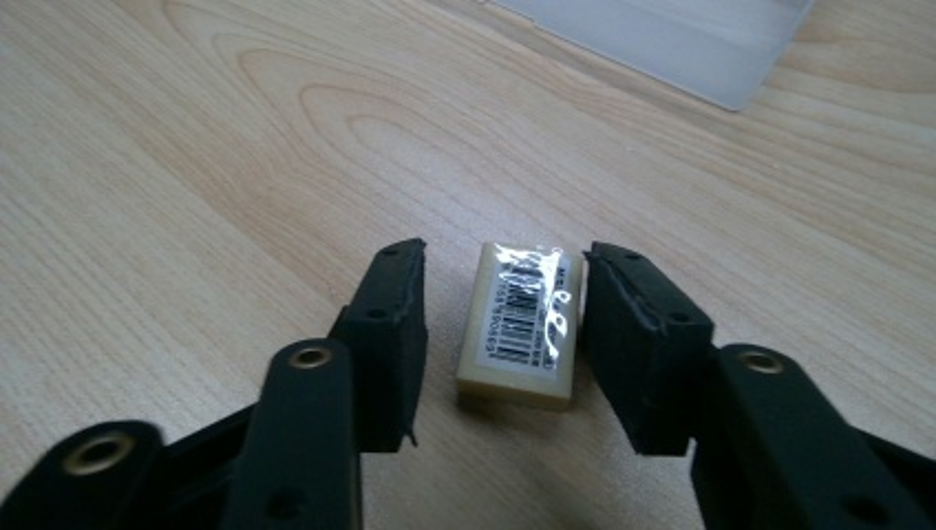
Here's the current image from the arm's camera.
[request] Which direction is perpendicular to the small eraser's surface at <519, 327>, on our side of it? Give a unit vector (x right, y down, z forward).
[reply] (0.00, -0.47, -0.88)
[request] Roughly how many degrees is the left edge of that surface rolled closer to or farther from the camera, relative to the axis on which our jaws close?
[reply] farther by 1°
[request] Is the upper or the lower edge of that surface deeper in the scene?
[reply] upper
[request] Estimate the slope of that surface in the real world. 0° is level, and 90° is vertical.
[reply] 1°
